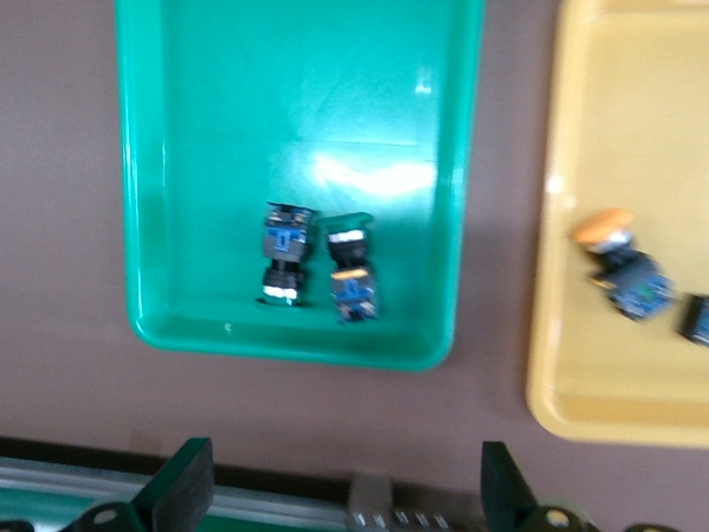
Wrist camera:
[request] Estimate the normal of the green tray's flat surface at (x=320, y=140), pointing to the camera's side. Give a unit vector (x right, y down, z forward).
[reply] [-0.13, 0.14, -0.98]
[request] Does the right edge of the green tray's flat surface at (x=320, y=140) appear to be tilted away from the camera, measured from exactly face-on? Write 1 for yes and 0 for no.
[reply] 0
